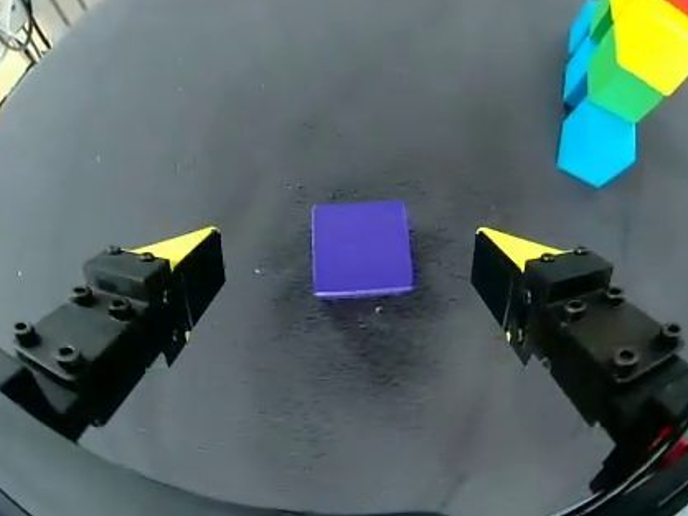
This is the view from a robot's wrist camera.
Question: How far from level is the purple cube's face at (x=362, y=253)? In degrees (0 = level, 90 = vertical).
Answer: 0 degrees.

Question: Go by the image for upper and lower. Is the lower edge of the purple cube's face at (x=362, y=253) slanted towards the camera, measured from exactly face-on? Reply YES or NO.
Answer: YES

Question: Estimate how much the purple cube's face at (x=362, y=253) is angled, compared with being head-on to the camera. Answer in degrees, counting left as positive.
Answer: -3

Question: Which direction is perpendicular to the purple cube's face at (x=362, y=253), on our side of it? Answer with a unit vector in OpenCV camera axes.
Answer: x=0.00, y=-0.15, z=-0.99

